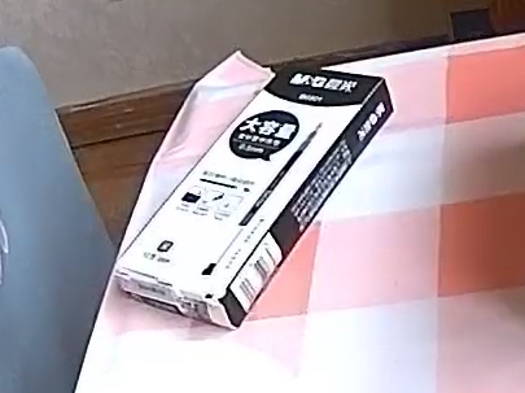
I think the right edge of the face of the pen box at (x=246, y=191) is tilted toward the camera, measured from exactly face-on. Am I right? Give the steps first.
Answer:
Normal (right, down, forward): (-0.29, -0.73, -0.62)
Result: yes
